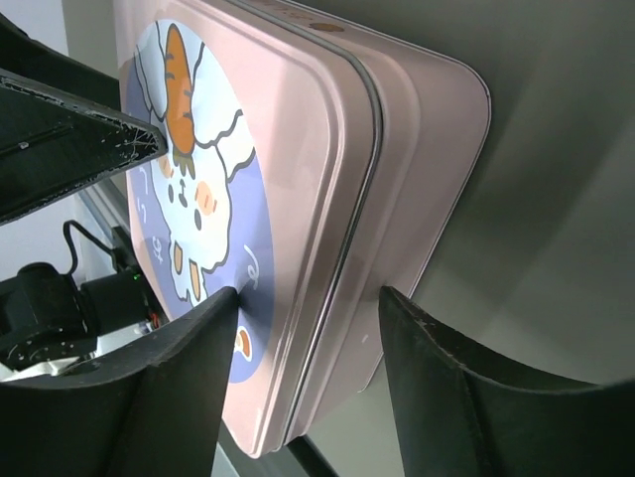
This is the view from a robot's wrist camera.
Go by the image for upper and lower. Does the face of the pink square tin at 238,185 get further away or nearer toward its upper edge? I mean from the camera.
Nearer.

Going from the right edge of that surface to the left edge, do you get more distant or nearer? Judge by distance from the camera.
More distant.

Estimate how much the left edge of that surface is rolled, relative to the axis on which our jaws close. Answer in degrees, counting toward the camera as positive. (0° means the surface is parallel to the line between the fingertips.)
-51

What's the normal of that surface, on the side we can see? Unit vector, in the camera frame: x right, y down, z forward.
[-0.77, 0.22, -0.60]

